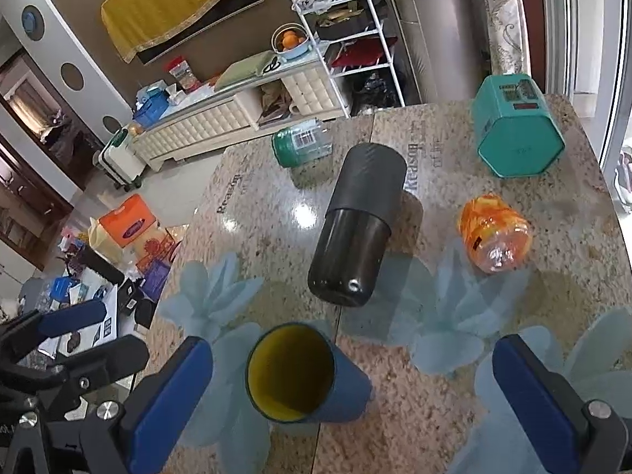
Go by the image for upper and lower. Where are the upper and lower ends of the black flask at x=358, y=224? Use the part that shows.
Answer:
x=383, y=145 and x=332, y=304
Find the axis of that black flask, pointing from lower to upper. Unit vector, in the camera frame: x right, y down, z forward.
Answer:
x=0.32, y=-0.89, z=0.32
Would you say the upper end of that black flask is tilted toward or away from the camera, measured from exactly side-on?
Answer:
away from the camera
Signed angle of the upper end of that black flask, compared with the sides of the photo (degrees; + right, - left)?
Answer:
18
